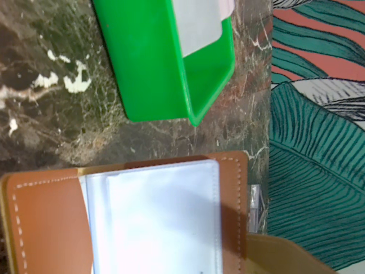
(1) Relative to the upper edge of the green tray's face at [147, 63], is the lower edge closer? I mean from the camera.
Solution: nope
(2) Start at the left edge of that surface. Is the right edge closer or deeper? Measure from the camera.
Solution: closer
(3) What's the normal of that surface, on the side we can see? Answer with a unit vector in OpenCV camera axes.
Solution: (-0.47, 0.45, -0.76)
